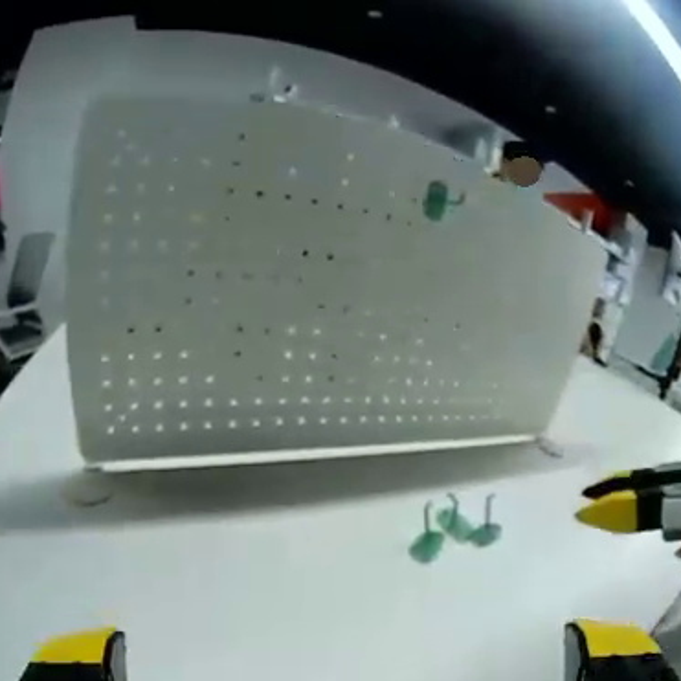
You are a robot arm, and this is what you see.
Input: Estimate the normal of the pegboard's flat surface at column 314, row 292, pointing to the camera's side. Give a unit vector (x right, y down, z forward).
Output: [0.39, 0.31, -0.87]
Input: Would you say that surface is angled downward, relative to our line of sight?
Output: yes
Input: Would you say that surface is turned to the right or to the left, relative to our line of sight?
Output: to the right
